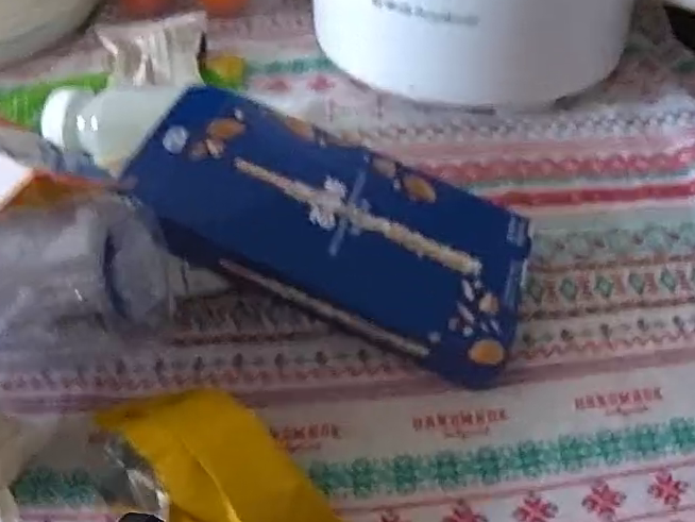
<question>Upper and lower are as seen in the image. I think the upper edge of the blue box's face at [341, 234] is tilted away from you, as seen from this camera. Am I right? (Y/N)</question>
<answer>Y</answer>
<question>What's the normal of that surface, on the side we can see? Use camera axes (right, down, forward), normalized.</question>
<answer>x=0.26, y=-0.56, z=-0.78</answer>
